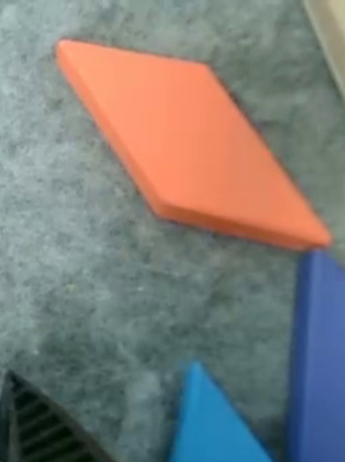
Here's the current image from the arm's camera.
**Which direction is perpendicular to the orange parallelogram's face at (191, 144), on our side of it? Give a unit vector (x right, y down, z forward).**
x=0.18, y=-0.32, z=-0.93

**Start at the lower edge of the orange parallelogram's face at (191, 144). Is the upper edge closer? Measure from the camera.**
no

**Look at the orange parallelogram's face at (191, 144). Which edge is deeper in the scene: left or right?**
right

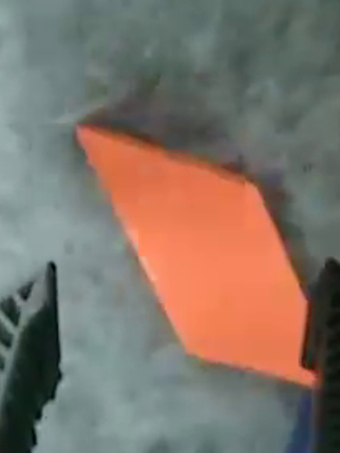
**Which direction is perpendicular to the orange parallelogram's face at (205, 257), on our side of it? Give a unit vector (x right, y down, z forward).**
x=0.12, y=0.32, z=-0.94

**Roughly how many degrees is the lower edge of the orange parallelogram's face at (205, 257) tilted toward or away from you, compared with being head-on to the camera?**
21 degrees away

